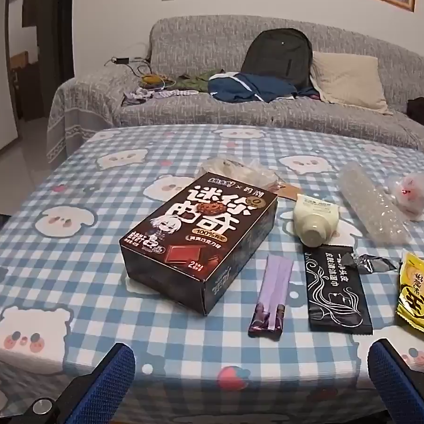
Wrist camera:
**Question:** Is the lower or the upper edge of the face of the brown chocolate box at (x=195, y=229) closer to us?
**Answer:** The lower edge.

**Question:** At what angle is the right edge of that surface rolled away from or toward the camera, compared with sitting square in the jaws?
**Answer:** Away from the camera by 5°.

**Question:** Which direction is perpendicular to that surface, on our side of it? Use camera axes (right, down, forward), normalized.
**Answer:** (0.02, -0.82, -0.57)

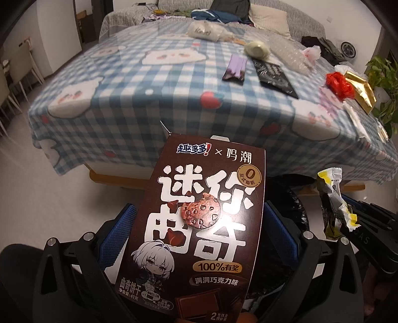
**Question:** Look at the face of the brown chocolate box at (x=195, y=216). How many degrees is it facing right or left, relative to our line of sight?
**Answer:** Left by 2°.

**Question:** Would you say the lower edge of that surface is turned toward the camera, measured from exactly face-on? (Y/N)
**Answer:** Y

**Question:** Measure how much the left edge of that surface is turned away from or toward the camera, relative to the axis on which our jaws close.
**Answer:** Away from the camera by 2°.

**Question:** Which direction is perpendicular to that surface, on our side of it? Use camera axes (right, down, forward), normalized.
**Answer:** (-0.01, -0.53, -0.85)

